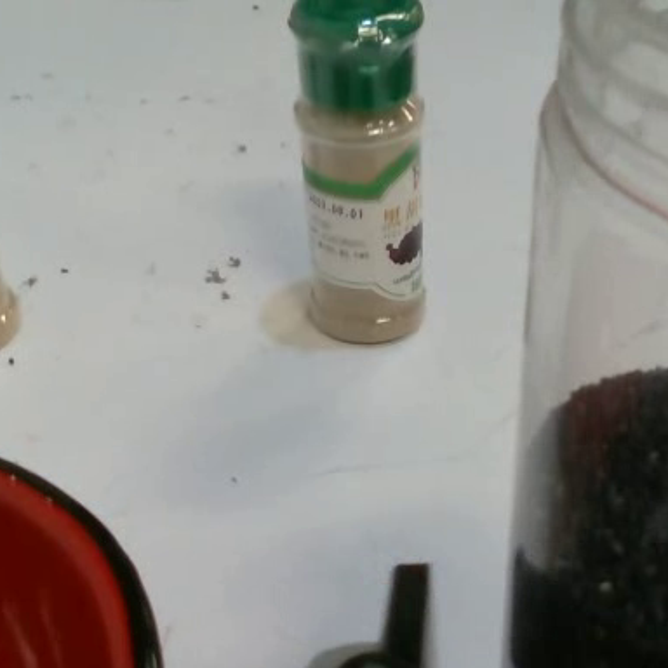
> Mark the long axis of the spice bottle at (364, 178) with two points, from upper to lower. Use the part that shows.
(356, 0) and (371, 342)
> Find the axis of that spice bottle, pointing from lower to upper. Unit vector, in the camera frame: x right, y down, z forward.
(-0.05, -0.80, -0.60)
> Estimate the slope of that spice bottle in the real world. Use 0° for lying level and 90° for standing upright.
89°
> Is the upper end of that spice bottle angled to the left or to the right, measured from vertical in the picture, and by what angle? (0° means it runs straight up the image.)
To the left by 3°
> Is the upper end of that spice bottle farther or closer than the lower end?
Closer
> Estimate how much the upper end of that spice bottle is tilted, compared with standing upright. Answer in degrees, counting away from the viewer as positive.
1
